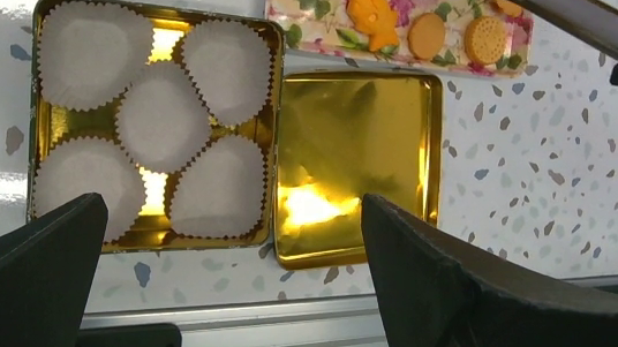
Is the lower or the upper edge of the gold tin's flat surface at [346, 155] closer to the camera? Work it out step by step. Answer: Normal (right, down, forward): x=0.45, y=0.18, z=-0.88
Result: upper
